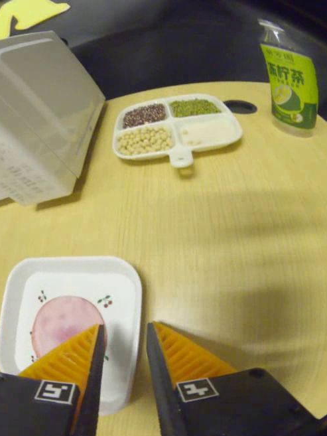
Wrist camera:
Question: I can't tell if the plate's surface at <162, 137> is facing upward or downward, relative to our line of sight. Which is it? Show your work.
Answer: Normal (right, down, forward): (-0.22, -0.50, -0.84)
Result: Up

